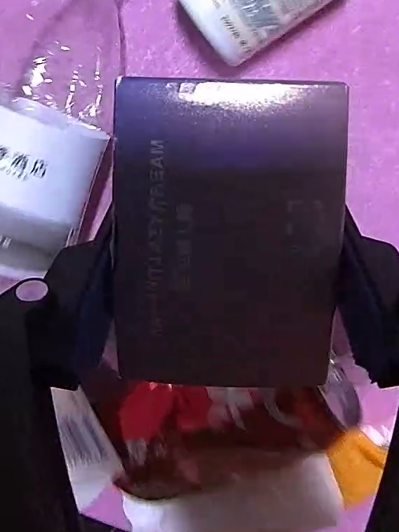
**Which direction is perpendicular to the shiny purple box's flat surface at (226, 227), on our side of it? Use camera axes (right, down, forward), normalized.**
(-0.08, 0.29, -0.95)

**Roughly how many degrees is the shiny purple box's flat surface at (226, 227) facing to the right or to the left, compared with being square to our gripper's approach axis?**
2 degrees to the left

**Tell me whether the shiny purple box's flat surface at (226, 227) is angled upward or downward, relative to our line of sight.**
Downward

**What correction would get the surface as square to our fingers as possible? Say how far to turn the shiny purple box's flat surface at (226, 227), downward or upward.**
Turn it 19 degrees downward

